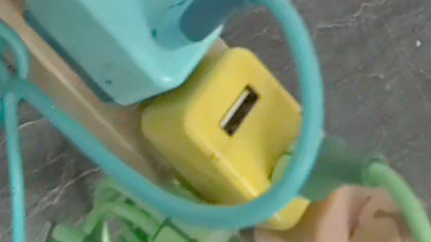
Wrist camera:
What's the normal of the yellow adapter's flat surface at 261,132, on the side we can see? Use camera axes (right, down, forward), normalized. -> [0.40, -0.01, -0.92]
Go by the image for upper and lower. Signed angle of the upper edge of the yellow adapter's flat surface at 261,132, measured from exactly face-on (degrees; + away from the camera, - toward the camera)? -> 0
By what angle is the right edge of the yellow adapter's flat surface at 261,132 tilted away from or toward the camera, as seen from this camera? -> away by 27°
